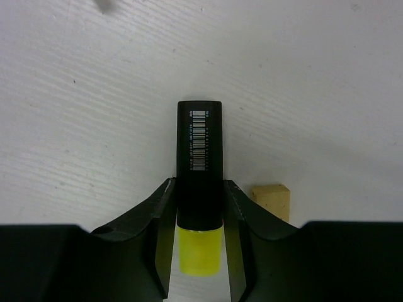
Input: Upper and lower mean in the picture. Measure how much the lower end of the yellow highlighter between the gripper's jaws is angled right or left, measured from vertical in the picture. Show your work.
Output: Ends: lower [200, 275]; upper [201, 100]
Result: 0 degrees
